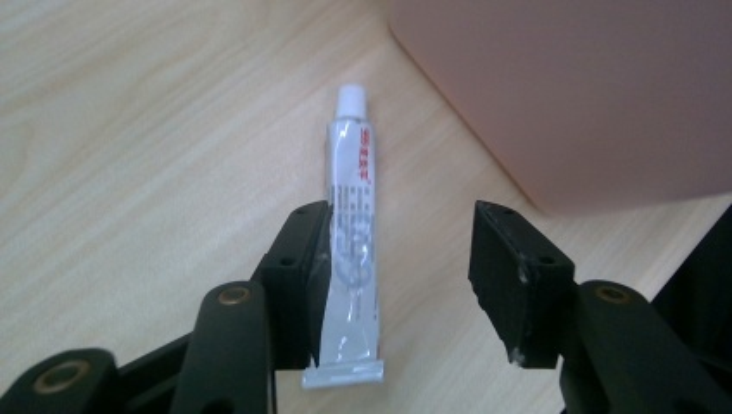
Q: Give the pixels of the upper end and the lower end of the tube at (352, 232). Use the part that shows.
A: (351, 85) and (354, 387)
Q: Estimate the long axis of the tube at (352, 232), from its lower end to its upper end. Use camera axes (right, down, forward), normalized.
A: x=-0.01, y=-1.00, z=0.07
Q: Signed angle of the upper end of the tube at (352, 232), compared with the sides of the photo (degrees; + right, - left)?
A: -1
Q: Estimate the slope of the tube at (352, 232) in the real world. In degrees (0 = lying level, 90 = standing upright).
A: 5 degrees.
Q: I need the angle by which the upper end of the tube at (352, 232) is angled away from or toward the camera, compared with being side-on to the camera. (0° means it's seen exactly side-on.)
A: 0 degrees.
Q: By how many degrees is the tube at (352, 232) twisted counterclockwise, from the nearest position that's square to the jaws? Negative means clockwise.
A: 1
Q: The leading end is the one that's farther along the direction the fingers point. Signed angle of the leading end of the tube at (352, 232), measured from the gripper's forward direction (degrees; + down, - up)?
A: -69
